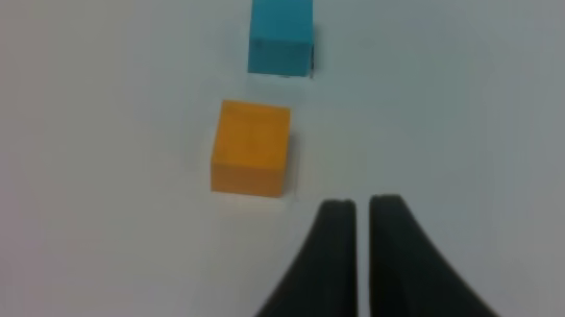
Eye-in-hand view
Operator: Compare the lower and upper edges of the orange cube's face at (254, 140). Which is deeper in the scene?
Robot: the upper edge
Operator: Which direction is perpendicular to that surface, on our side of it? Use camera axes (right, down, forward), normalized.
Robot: x=0.08, y=-0.42, z=-0.90
